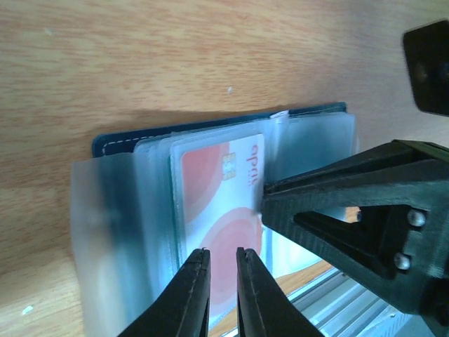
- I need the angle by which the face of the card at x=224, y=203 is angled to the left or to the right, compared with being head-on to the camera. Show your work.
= Normal (right, down, forward): (0.62, 0.18, -0.76)
Result: Right by 40 degrees.
